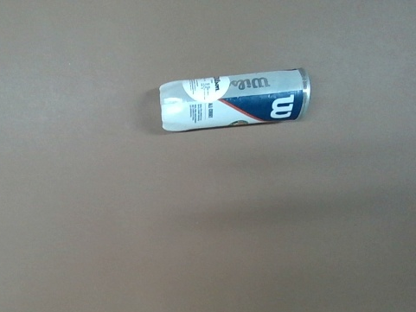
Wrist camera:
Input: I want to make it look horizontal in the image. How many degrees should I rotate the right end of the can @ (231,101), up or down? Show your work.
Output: Ends: right (310,93); left (160,109)
Result: Turn it 6 deg down.
